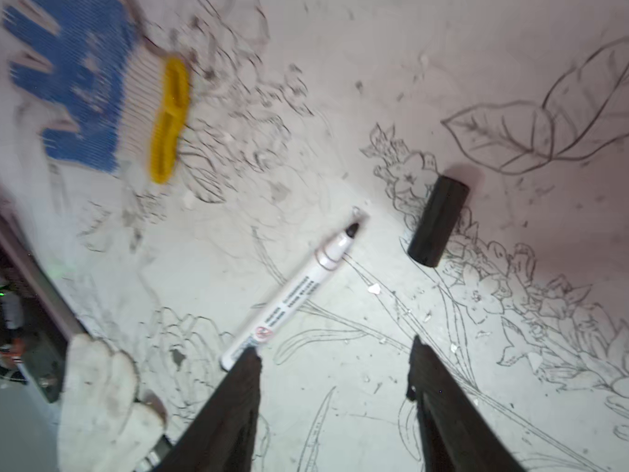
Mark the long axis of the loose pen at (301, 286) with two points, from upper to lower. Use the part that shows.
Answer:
(367, 217) and (222, 368)
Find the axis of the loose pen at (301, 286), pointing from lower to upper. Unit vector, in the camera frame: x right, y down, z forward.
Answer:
x=0.61, y=-0.62, z=-0.50
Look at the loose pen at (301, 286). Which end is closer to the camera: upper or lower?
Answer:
upper
